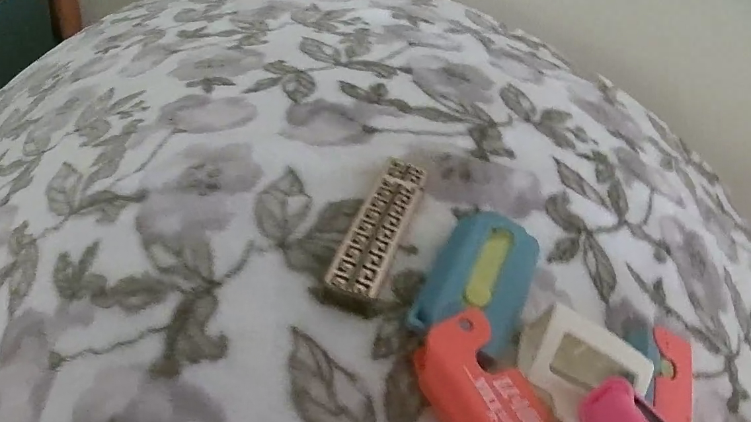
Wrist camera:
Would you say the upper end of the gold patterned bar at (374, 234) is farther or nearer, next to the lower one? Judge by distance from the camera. farther
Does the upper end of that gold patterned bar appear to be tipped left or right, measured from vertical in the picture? right
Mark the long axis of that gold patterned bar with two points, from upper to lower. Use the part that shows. (410, 163) and (341, 307)
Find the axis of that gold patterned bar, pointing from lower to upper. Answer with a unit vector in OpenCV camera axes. x=0.32, y=-0.68, z=0.66
